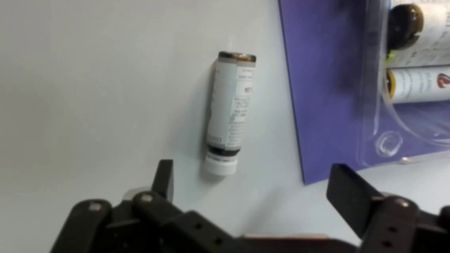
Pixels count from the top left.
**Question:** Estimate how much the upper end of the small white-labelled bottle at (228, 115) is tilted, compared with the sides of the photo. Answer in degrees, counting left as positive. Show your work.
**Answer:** Ends: upper (239, 52); lower (217, 175)
Result: -10

